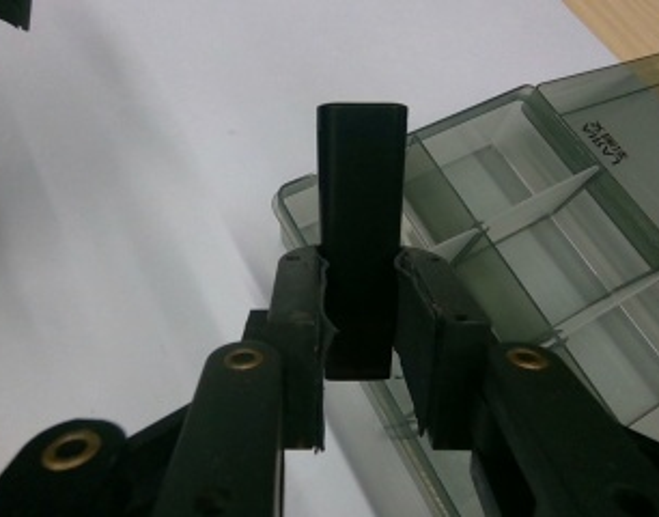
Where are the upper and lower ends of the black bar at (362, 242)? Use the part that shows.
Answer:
(358, 103) and (365, 378)
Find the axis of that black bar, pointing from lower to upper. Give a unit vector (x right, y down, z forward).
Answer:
[-0.05, -0.94, -0.33]
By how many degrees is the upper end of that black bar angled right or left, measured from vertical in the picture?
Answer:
Left by 1°.
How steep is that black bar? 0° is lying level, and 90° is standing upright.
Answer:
42°.
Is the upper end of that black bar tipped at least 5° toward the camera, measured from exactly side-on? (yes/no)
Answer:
Yes.
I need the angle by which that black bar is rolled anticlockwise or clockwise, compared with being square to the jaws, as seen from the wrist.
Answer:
Anticlockwise by 3°.
